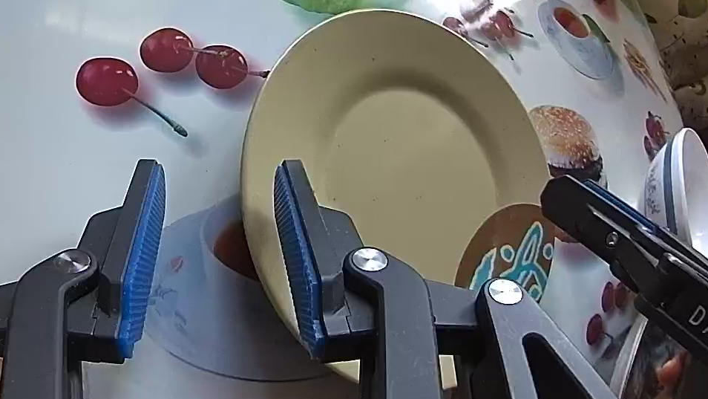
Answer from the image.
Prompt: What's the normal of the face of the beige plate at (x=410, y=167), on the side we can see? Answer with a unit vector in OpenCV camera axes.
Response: (0.52, -0.17, -0.84)

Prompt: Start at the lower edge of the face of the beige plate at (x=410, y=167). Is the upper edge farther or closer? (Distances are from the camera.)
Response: Farther

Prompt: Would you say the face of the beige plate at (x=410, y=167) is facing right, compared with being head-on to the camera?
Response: Yes

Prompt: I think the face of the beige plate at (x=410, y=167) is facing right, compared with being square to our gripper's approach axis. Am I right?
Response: Yes

